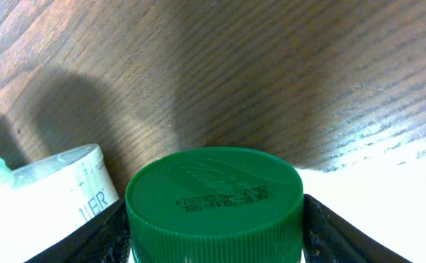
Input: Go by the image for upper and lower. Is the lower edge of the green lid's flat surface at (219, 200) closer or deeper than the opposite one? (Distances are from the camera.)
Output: closer
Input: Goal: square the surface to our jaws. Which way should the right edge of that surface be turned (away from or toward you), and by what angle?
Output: turn it 3 degrees away from me
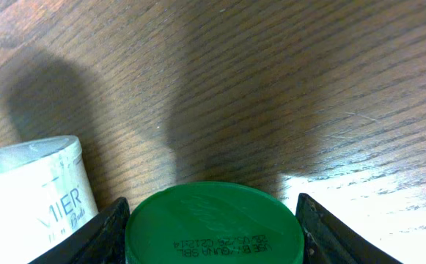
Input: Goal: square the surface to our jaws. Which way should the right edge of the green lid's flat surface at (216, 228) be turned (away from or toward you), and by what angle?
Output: turn it 1 degree toward me
